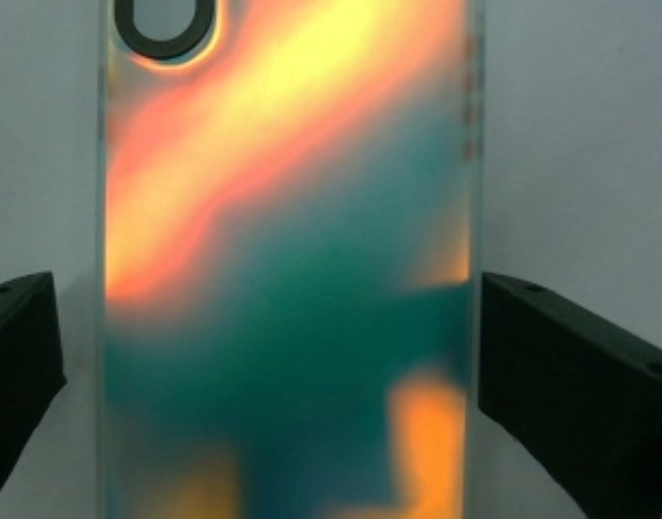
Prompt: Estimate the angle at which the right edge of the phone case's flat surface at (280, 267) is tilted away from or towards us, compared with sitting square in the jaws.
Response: 3° towards.

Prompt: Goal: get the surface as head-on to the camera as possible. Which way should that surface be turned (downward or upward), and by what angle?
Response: Turn it 1° up.

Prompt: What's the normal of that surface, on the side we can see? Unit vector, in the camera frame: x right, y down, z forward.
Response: [0.18, 0.00, -0.98]

